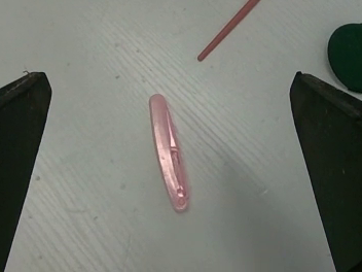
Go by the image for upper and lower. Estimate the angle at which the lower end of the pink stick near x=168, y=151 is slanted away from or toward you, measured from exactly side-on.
6° toward me
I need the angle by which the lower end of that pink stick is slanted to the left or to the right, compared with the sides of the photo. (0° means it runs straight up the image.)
13° to the right
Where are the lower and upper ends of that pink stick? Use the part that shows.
x=182, y=211 and x=155, y=94
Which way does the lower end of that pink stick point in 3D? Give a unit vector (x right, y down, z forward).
x=0.24, y=0.96, z=-0.13
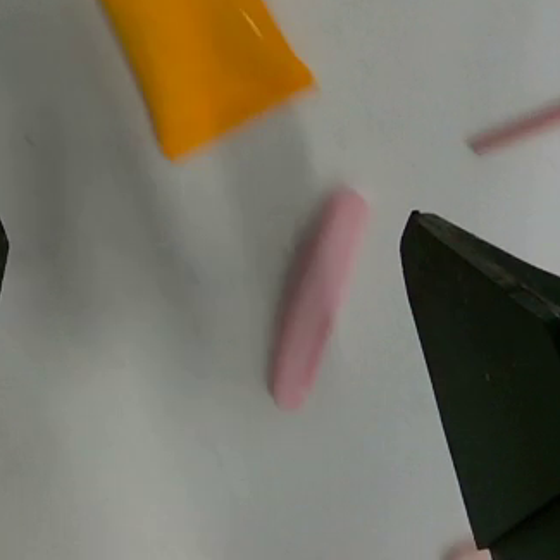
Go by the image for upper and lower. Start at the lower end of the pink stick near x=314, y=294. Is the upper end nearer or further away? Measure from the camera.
Nearer
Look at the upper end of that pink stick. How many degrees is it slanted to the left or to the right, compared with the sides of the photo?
17° to the right
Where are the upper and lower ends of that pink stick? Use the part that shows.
x=347, y=186 and x=279, y=406
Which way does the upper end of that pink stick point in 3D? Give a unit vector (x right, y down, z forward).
x=0.26, y=-0.88, z=-0.40
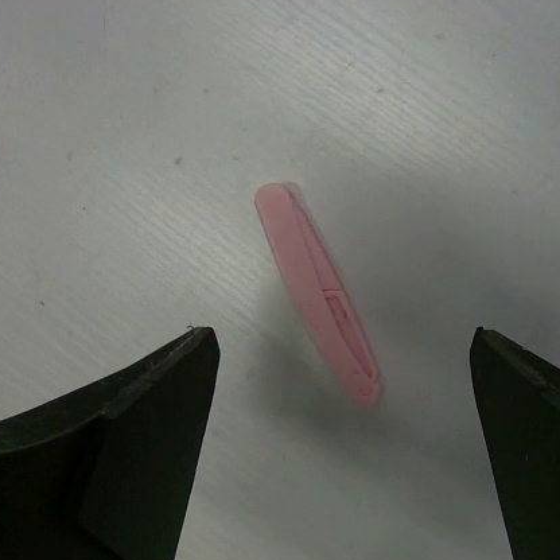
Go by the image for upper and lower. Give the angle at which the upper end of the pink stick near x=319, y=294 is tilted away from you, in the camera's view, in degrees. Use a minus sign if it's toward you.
-6
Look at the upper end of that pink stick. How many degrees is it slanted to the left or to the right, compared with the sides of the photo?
24° to the left
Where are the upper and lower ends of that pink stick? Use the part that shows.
x=269, y=183 and x=369, y=406
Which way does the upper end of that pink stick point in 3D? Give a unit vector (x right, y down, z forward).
x=-0.41, y=-0.91, z=-0.04
